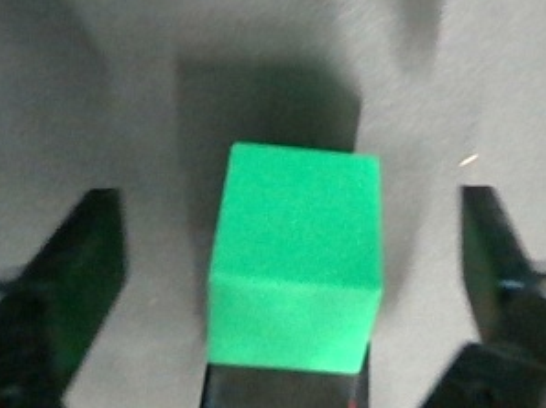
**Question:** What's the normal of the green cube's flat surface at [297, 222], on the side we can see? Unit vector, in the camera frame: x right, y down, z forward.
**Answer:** [0.09, -0.63, -0.77]

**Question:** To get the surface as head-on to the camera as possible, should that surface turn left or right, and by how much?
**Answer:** turn it 8° left

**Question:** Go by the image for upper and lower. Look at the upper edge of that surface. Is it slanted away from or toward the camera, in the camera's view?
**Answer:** away

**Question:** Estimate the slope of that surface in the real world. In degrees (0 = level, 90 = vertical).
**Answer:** 89°

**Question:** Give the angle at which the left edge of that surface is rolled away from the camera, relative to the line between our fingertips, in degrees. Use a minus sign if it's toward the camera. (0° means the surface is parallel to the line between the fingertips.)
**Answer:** -9

